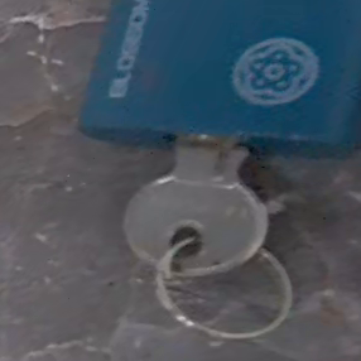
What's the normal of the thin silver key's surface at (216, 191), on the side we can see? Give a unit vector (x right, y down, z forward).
x=-0.29, y=-0.23, z=-0.93
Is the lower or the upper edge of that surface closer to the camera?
Lower.
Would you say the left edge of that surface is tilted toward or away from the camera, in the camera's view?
Away.
